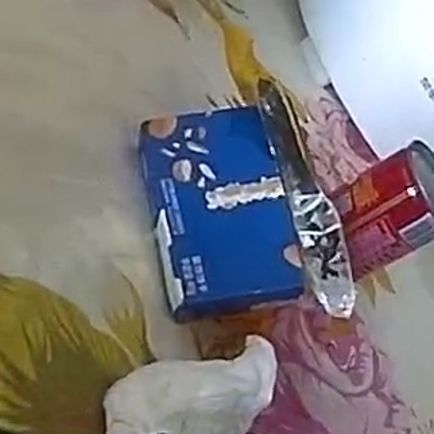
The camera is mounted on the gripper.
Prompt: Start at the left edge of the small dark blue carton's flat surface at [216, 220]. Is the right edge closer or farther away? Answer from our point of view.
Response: farther away

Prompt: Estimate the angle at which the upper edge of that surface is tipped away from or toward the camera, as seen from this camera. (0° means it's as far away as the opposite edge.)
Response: away by 27°

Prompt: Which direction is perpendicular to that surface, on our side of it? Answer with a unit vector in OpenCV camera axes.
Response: x=0.16, y=-0.45, z=-0.88

